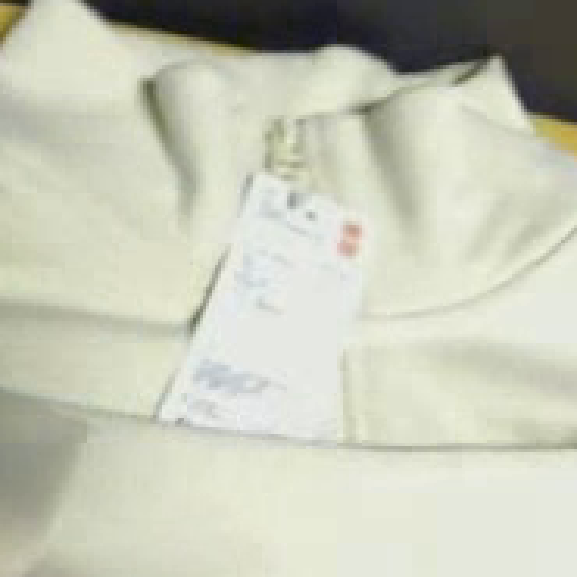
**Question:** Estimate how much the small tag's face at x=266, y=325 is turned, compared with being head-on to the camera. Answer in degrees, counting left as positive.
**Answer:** -23

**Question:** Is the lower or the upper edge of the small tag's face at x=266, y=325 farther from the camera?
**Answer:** Upper

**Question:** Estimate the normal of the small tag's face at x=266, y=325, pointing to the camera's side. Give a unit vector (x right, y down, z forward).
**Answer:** x=0.36, y=-0.51, z=-0.78

